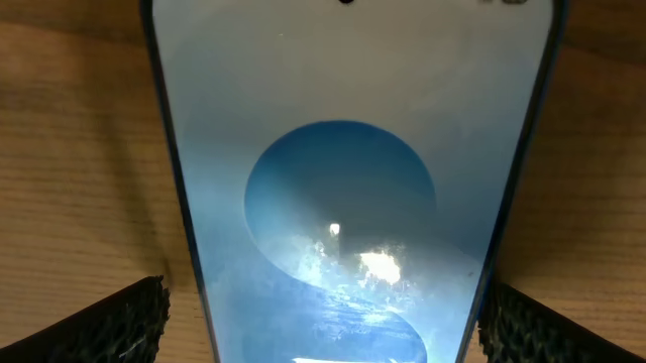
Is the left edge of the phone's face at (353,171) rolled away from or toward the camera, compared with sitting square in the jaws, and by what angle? away by 3 deg
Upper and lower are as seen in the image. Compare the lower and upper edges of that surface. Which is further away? lower
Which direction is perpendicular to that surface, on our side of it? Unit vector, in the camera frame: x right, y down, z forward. x=-0.06, y=0.41, z=-0.91
